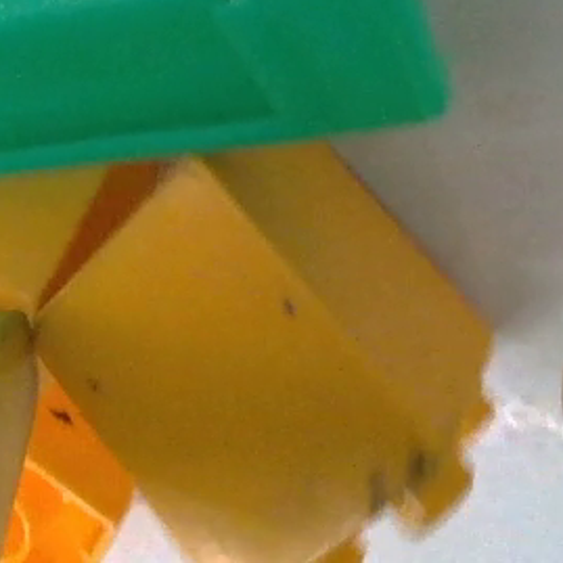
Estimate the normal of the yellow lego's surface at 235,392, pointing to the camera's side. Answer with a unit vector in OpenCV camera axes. x=-0.29, y=0.37, z=-0.88
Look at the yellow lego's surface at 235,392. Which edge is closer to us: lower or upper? The upper edge
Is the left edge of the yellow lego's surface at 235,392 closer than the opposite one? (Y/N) N
